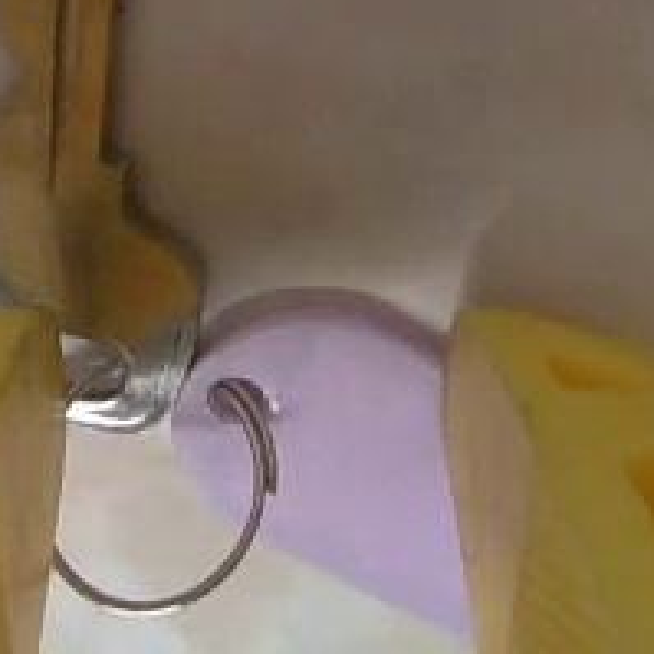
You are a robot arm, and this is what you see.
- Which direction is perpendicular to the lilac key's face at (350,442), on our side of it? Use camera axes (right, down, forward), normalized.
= [-0.08, 0.67, -0.74]
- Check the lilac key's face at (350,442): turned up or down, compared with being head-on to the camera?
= Down.
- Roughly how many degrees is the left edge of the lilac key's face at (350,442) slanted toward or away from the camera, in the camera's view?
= Away by 6 deg.
